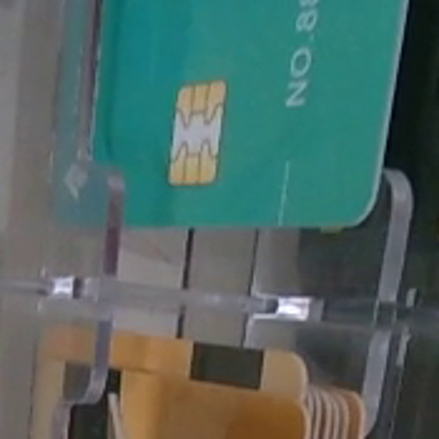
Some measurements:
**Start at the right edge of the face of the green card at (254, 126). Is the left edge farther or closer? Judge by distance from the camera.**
Farther.

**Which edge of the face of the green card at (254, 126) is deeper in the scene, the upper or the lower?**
Upper.

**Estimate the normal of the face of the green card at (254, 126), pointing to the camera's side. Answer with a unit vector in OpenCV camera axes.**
x=-0.72, y=-0.15, z=-0.68

